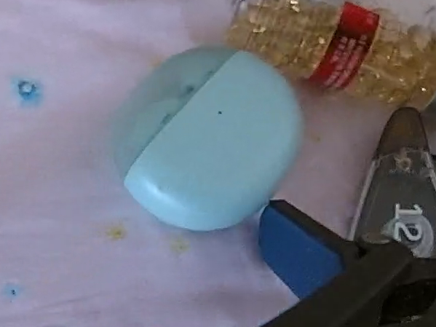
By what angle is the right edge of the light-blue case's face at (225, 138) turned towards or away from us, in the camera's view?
away from us by 15°
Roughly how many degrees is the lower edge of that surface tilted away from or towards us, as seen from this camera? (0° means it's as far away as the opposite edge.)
towards us by 17°
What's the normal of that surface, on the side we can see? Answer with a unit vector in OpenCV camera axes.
[0.23, -0.25, -0.94]
